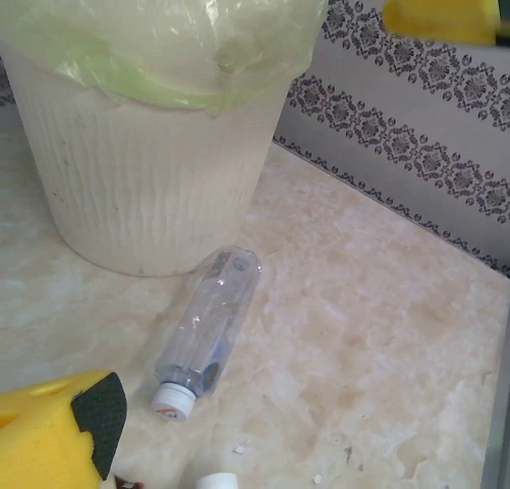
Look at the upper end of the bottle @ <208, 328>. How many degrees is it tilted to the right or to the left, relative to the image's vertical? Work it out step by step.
Ends: upper <248, 250>; lower <164, 416>
Result: 27 degrees to the right
